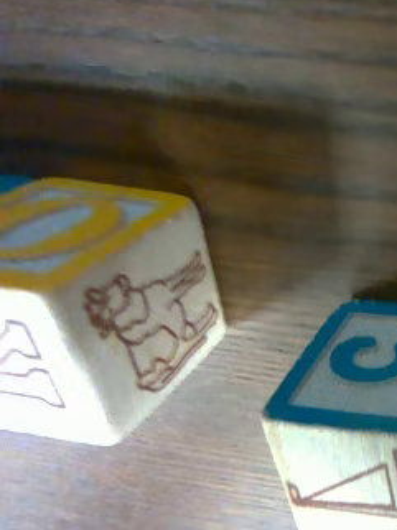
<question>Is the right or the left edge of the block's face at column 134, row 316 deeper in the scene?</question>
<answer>Right</answer>
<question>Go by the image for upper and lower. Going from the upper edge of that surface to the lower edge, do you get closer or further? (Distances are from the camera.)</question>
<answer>Further</answer>
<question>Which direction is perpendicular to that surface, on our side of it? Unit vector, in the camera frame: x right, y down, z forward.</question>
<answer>(0.78, 0.13, -0.62)</answer>
